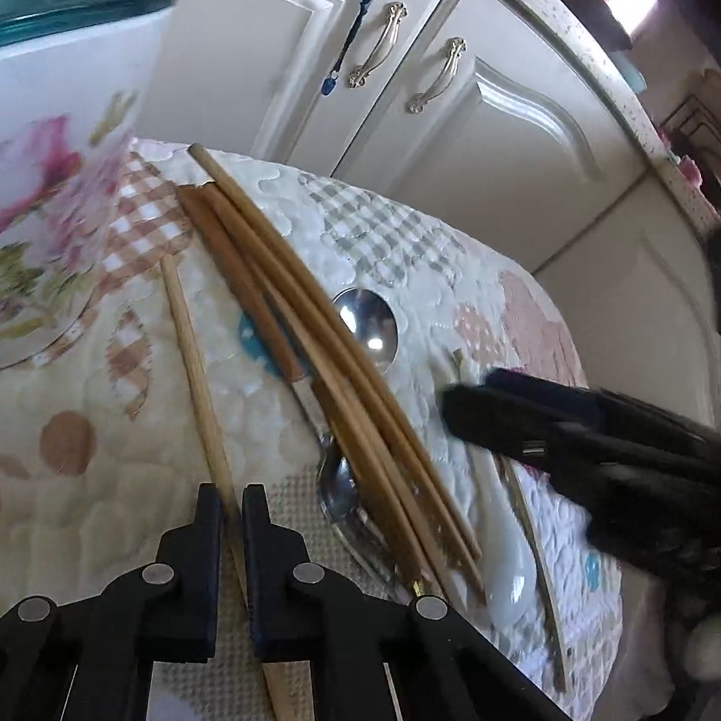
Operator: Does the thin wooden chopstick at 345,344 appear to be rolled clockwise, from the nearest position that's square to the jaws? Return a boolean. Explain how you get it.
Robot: Ends: upper 191,146; lower 469,563
Axis, lower to upper (right, down, forward): [-0.55, -0.83, 0.04]
Fingers: [-0.33, -0.16, 0.93]
Result: False
